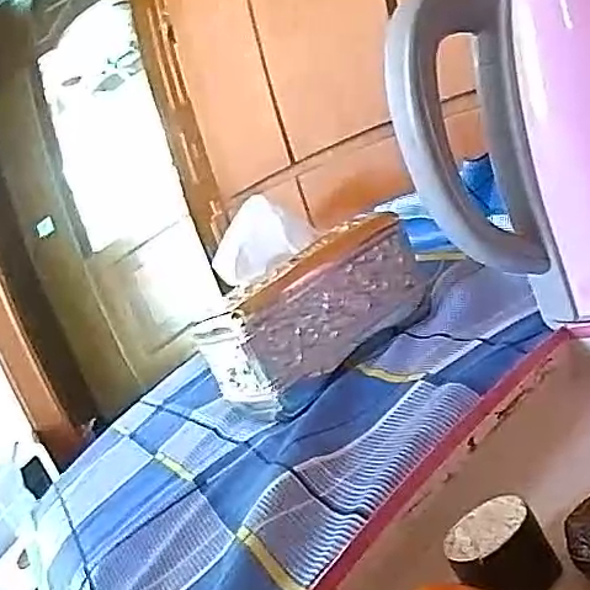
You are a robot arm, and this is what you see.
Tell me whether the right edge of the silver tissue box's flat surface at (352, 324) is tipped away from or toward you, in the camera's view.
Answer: Away
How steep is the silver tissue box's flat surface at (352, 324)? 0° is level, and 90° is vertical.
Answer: 87°
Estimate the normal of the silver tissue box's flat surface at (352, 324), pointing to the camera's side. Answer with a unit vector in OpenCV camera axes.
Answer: x=0.44, y=-0.07, z=-0.90
